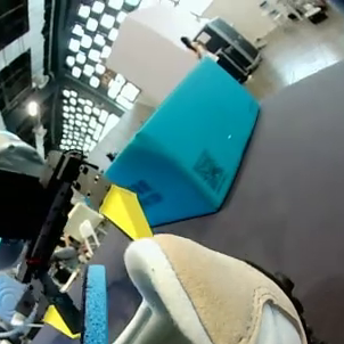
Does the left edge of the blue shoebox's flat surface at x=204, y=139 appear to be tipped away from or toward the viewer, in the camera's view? toward the viewer
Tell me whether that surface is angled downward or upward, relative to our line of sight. upward
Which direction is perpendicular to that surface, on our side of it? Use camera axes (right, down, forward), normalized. x=0.53, y=-0.31, z=-0.79
